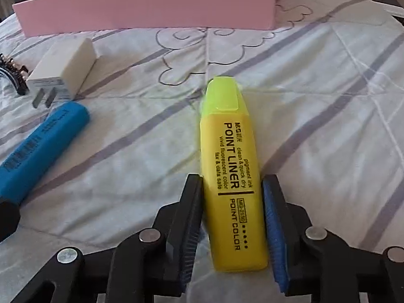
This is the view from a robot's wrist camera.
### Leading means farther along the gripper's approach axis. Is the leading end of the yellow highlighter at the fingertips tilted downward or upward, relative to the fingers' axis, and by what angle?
Up by 39 degrees

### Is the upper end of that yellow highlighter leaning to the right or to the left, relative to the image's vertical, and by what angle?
Left by 6 degrees

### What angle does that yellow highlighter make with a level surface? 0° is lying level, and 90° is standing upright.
7 degrees

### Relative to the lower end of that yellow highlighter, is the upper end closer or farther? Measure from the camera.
Farther

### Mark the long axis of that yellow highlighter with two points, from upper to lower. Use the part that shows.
[221, 76] and [242, 273]

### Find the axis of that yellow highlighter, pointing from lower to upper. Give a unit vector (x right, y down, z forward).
(-0.04, -0.87, 0.49)

